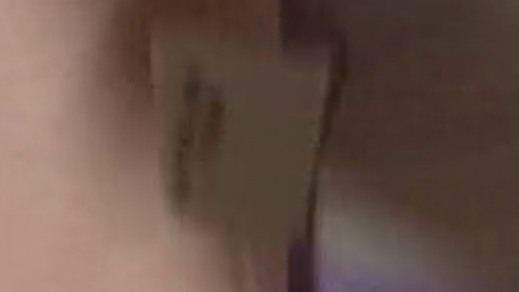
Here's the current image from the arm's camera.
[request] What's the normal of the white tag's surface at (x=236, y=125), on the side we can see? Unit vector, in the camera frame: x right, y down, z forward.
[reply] (-0.39, 0.32, -0.86)
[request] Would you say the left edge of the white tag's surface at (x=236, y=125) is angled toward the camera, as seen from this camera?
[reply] no
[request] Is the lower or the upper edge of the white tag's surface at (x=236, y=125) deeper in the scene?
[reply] lower
